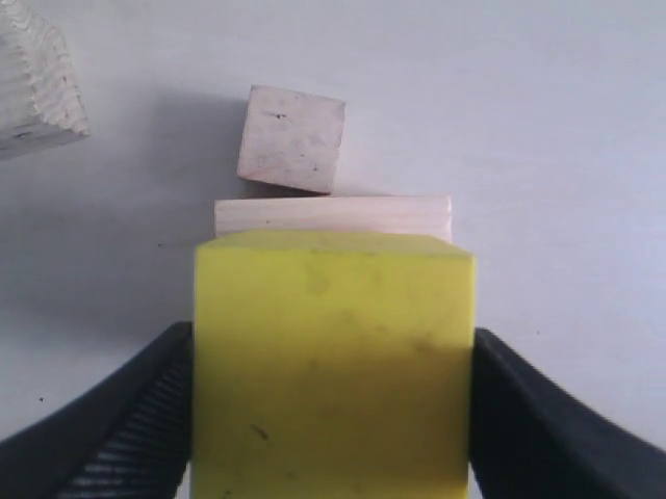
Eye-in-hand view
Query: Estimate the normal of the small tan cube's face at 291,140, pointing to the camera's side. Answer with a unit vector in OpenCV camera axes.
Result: (0.10, 0.06, -0.99)
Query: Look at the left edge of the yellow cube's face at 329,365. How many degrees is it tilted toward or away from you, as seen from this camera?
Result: 0°
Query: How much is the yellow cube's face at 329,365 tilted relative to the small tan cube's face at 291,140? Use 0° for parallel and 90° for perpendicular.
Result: 5°
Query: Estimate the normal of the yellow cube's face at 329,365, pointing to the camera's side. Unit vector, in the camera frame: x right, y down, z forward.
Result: (0.01, 0.07, -1.00)
